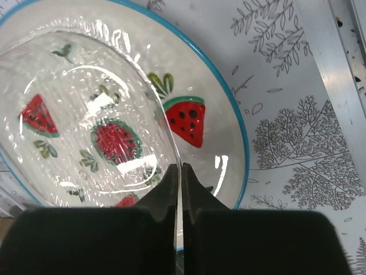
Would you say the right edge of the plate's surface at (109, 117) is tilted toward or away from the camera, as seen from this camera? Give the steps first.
Normal (right, down, forward): x=-0.24, y=0.47, z=-0.85
Result: toward

